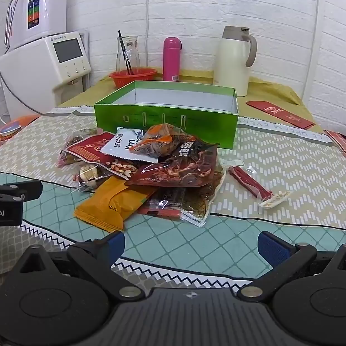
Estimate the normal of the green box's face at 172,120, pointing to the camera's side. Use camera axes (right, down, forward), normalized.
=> x=-0.23, y=0.61, z=-0.76
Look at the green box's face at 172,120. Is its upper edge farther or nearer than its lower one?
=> Nearer.
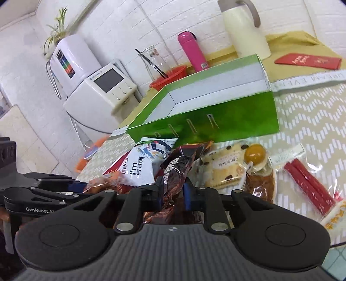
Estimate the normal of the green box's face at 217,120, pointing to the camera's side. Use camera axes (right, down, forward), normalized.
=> x=-0.35, y=0.69, z=-0.63
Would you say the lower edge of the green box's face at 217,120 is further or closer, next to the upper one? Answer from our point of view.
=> Further.
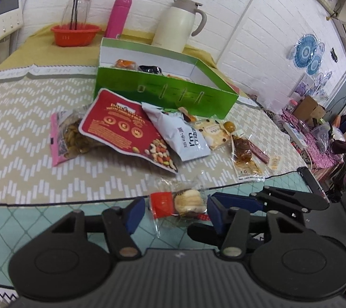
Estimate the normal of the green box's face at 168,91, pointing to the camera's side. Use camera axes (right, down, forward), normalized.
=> x=0.31, y=0.77, z=-0.56
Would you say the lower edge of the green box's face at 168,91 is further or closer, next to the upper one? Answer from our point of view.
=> Further.
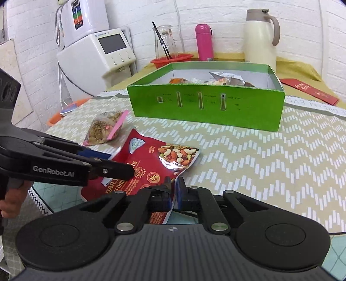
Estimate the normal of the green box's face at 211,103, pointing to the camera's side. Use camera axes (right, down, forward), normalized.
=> x=-0.42, y=0.61, z=-0.68
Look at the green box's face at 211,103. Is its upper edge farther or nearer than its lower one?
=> Nearer.
